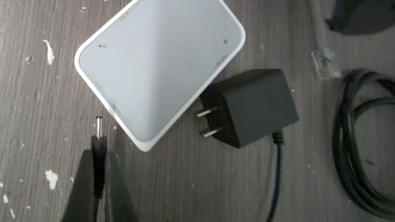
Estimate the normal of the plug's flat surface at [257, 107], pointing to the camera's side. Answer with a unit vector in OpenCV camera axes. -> (0.56, 0.12, -0.82)
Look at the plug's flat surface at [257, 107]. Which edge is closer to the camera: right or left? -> Left
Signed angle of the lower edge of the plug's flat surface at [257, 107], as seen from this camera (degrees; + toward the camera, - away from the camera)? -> -6
